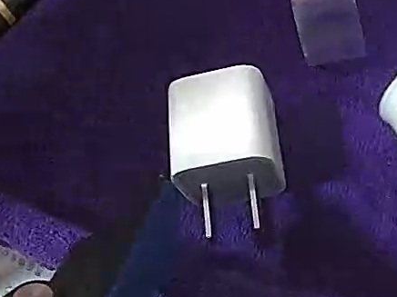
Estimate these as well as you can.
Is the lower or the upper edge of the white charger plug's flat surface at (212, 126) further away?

upper

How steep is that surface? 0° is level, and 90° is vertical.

2°

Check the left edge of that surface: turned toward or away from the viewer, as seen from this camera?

away

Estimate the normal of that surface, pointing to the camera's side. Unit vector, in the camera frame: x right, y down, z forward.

x=-0.36, y=-0.45, z=-0.81

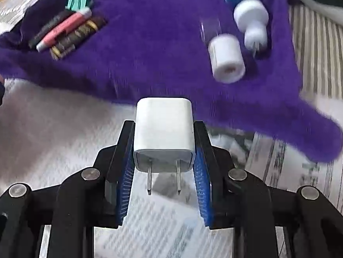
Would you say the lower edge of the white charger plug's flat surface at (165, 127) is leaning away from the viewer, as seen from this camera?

no

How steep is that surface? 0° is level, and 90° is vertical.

7°

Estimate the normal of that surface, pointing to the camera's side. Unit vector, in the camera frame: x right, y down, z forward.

x=-0.02, y=-0.49, z=-0.87

